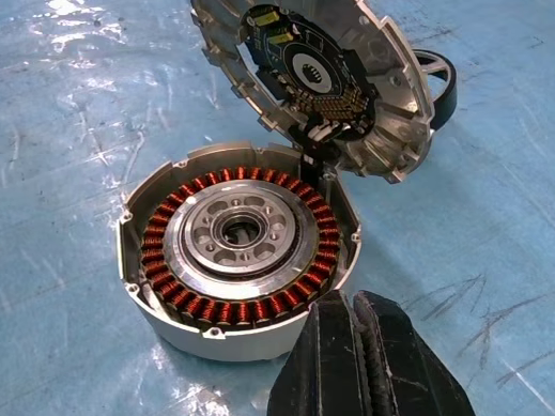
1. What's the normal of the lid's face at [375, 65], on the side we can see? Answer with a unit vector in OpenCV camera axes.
[-0.66, 0.71, -0.24]
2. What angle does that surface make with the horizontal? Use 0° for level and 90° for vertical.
74°.
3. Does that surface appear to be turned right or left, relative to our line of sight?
Left.
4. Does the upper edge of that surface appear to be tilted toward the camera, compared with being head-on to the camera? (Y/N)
Y
